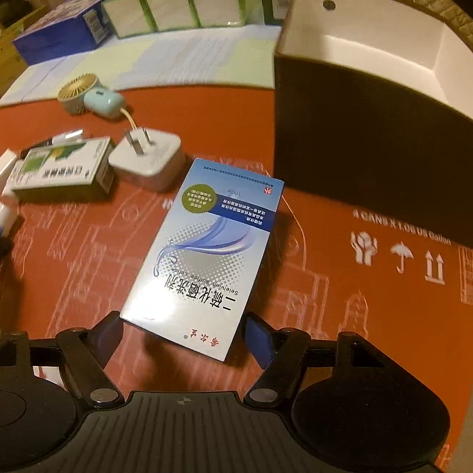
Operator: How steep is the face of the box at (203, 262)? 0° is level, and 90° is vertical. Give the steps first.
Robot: Normal (right, down, forward): x=0.00, y=-0.42, z=-0.91
Up: x=-0.04, y=-0.42, z=-0.90
Result: 3°.
